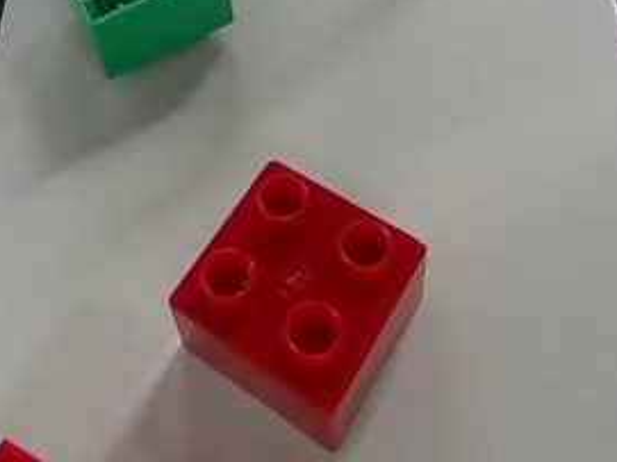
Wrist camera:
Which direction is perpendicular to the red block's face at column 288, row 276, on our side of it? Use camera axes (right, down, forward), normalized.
x=-0.13, y=-0.21, z=-0.97
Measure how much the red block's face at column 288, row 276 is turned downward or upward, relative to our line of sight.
9° up
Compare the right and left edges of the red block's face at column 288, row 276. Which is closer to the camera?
right
